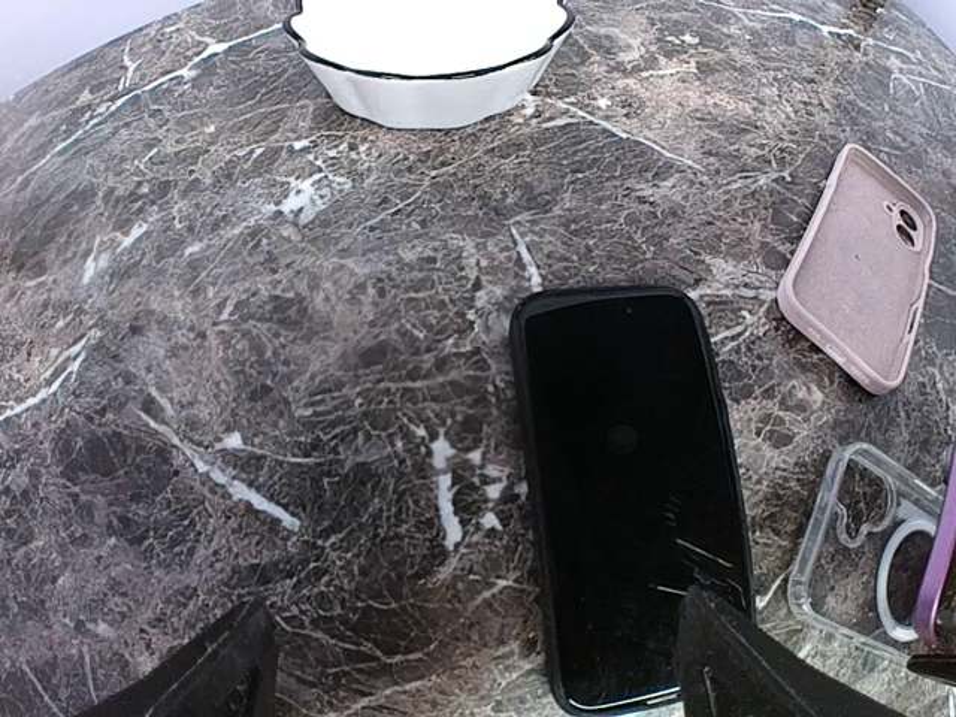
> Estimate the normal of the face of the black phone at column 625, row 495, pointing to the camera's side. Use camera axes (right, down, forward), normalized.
x=0.02, y=-0.34, z=-0.94
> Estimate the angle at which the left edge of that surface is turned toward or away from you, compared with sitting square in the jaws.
1 degree toward
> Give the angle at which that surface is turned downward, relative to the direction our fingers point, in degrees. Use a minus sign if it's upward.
-43
